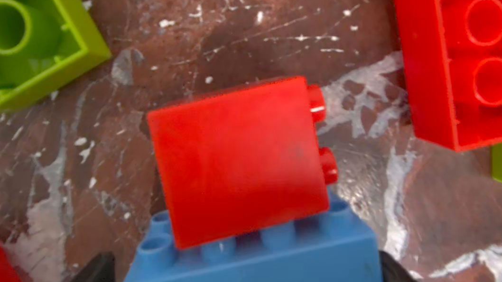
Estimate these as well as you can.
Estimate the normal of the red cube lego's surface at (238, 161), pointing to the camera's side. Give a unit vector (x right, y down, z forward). x=0.11, y=0.18, z=-0.98
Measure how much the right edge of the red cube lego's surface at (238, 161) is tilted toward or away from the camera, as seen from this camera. 5° away.
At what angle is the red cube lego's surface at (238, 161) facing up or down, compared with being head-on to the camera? 14° down.
